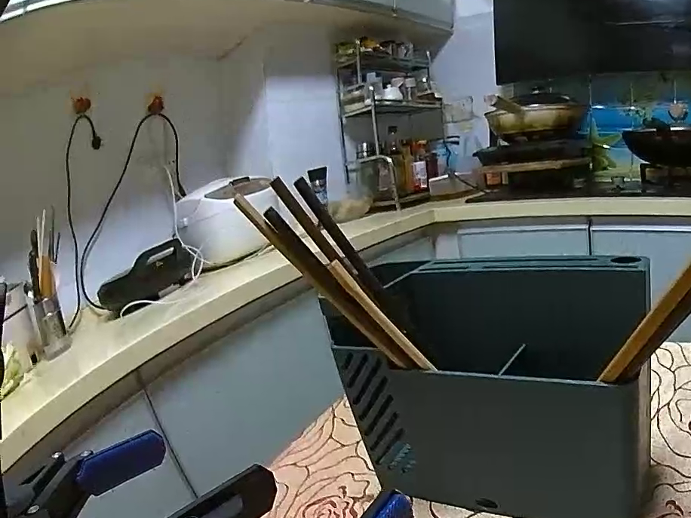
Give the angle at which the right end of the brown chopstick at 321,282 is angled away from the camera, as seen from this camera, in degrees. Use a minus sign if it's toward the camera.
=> 0
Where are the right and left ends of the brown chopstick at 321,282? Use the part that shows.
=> 412,367 and 237,193
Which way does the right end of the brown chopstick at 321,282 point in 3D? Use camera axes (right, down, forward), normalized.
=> x=0.72, y=0.69, z=0.01
